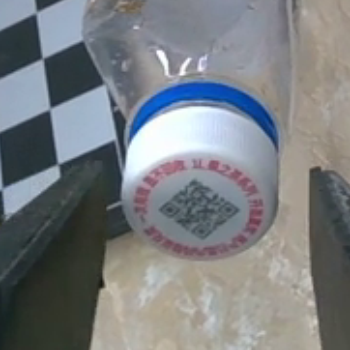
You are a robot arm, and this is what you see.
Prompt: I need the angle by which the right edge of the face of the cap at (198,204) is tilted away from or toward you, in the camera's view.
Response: Toward by 6 deg.

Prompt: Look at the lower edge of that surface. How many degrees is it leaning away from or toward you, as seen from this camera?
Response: Away by 42 deg.

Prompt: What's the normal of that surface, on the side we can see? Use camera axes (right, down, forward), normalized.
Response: (-0.10, 0.63, -0.77)

